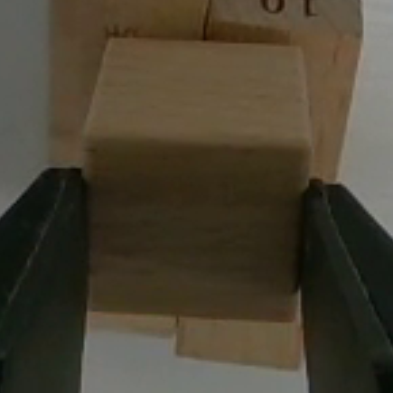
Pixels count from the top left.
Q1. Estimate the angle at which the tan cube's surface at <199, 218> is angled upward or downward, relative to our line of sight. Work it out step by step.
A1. Normal (right, down, forward): (-0.02, 0.54, -0.84)
Result: 34° downward

